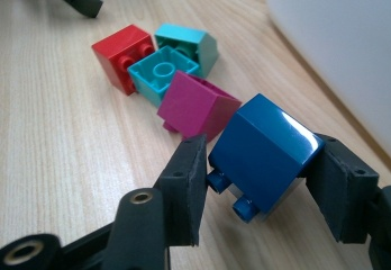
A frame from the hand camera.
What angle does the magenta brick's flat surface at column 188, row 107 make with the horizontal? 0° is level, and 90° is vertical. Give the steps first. Normal (right, down, forward): [-0.58, 0.01, -0.81]
Up: [-0.13, -0.57, -0.81]
Result: 43 degrees
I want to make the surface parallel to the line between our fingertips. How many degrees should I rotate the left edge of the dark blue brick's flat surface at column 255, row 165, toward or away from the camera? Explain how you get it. Normal (right, down, forward): [-0.61, 0.06, -0.79]
Line between the fingertips: [0.99, 0.01, -0.16]
Result: Turn it 28 degrees toward the camera
